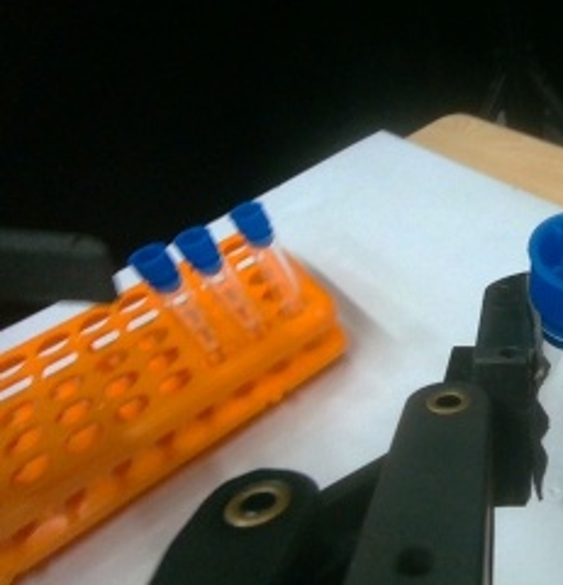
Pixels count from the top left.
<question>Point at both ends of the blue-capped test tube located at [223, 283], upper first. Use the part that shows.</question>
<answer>[185, 230] and [259, 333]</answer>
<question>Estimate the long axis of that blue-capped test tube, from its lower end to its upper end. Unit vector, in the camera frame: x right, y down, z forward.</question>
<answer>[-0.35, -0.62, -0.70]</answer>
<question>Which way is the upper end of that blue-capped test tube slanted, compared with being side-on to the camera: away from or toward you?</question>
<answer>Toward me.</answer>
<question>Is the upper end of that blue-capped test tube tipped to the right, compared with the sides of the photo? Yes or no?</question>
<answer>No.</answer>
